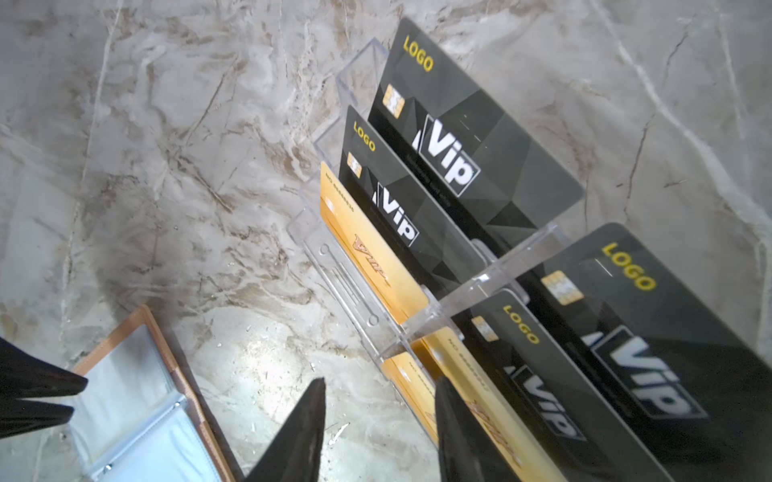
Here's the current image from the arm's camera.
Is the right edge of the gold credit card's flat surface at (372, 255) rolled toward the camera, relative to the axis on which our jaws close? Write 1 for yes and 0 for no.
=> 1
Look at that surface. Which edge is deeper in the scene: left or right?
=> Left
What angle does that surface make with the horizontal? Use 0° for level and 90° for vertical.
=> 62 deg
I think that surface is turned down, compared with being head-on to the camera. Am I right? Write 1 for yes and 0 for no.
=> 1
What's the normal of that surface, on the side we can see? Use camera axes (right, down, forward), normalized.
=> [-0.75, 0.49, -0.44]
